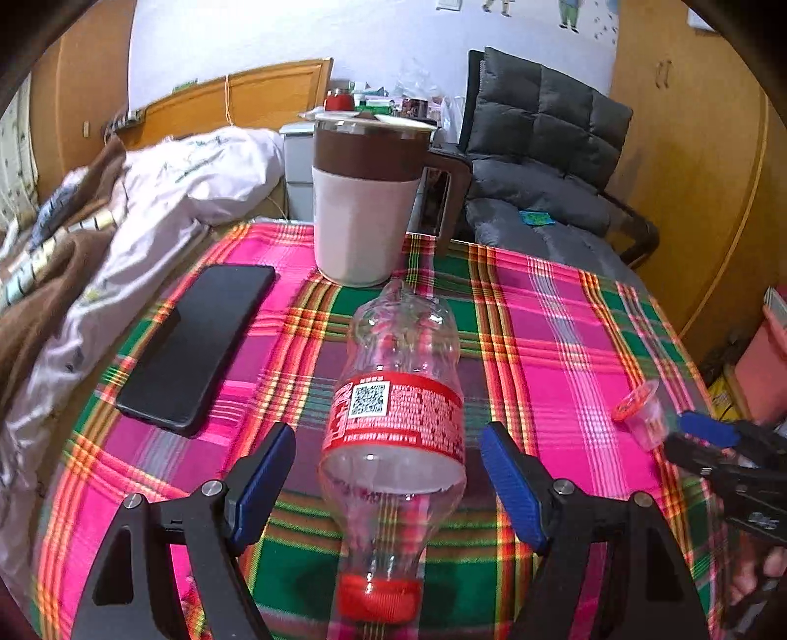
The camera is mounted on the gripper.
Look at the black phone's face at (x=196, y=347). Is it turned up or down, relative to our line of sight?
up
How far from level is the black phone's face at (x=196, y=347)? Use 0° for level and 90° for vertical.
1 degree
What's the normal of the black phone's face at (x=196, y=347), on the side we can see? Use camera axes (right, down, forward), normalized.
(0.09, -0.74, -0.67)
